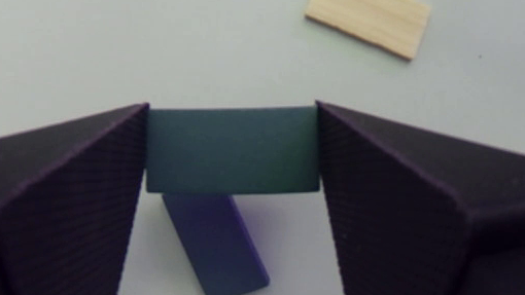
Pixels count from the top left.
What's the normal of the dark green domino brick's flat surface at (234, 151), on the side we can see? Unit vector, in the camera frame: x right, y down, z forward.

x=0.04, y=0.11, z=-0.99

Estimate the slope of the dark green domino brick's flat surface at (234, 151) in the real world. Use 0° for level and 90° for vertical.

8°.

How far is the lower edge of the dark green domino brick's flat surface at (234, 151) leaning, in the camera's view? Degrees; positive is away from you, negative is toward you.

7

